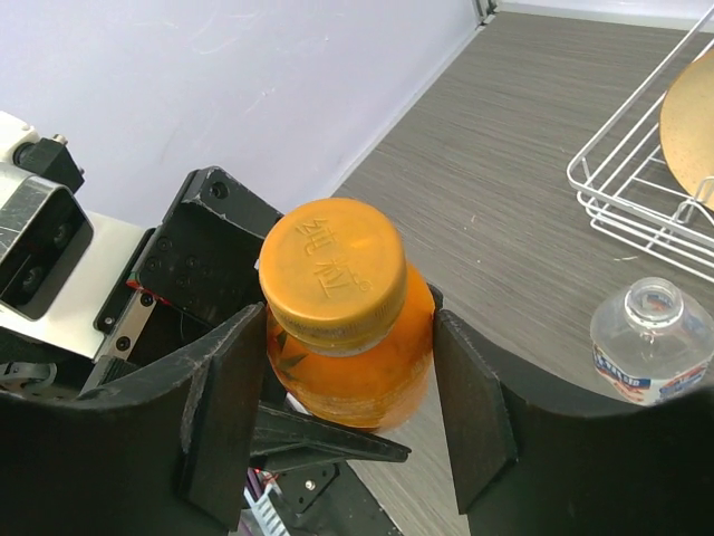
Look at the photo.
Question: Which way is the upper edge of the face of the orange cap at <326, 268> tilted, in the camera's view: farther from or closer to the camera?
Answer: farther

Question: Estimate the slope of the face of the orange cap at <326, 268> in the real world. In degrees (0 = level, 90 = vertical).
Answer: 20°

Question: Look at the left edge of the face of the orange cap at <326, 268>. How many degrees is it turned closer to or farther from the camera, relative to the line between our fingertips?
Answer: farther by 7°

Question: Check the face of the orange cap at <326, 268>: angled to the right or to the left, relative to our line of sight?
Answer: left

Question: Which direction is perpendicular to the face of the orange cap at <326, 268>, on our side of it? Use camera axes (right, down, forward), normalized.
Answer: [-0.13, -0.48, -0.87]

